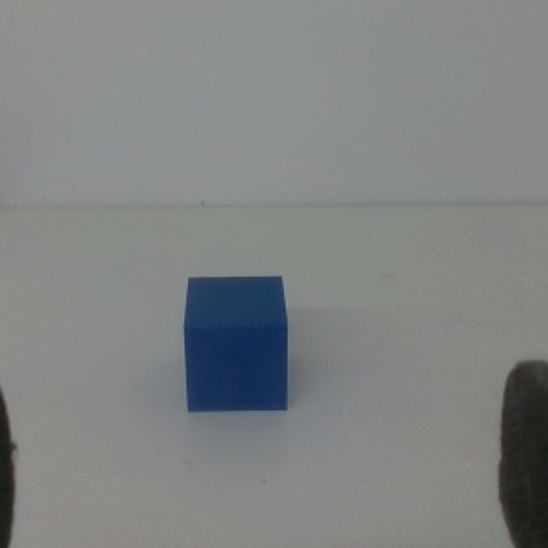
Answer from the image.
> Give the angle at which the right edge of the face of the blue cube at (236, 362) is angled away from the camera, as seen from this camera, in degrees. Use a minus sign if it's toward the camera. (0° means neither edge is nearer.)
0
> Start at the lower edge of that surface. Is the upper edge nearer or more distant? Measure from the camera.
Nearer.
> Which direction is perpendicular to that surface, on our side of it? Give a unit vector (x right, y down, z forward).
x=0.04, y=0.52, z=-0.85
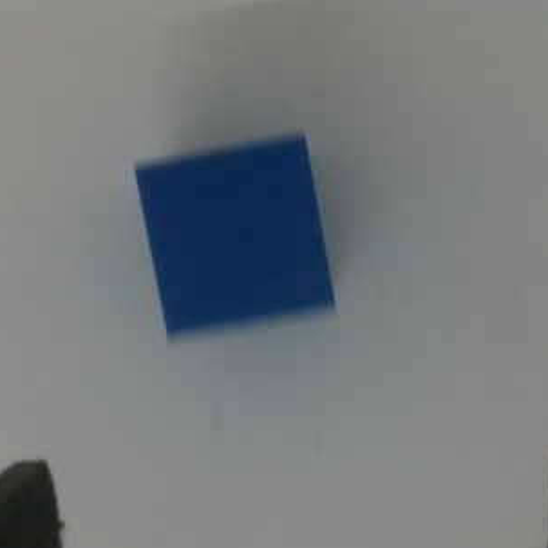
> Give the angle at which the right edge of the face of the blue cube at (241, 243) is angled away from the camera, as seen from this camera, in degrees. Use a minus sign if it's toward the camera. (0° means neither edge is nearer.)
-5
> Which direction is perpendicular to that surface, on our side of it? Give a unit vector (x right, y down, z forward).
x=-0.04, y=0.02, z=-1.00
